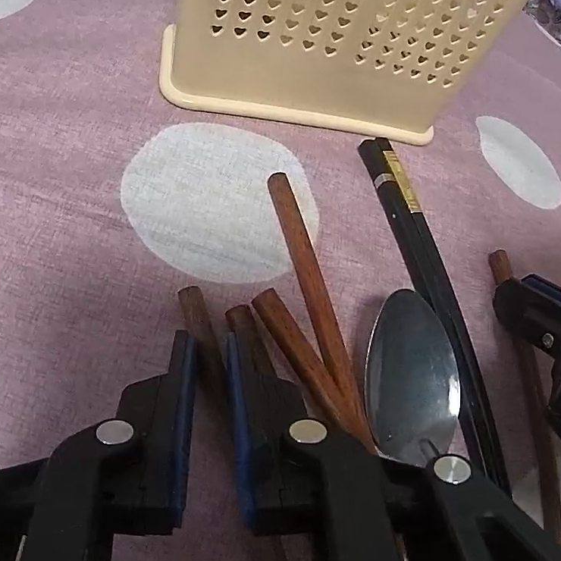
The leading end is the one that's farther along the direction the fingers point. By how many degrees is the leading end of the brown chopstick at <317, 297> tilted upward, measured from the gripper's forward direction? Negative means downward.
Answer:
42
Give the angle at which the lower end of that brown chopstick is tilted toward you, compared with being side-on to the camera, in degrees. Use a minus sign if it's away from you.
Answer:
21
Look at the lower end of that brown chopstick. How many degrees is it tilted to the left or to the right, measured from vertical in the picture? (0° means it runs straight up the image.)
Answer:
Right by 18°
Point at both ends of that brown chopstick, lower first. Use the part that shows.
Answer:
<355, 421> and <274, 173>
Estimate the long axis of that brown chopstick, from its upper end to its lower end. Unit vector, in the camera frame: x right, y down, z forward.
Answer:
(0.27, 0.88, -0.39)
